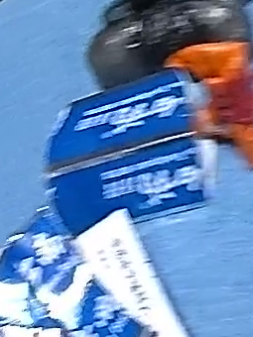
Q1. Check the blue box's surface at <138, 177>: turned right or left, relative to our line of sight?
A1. Left.

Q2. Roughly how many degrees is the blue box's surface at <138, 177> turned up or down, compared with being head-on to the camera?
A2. 29 degrees down.

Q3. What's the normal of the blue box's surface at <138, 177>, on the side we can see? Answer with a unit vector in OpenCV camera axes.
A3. x=-0.19, y=0.46, z=-0.87

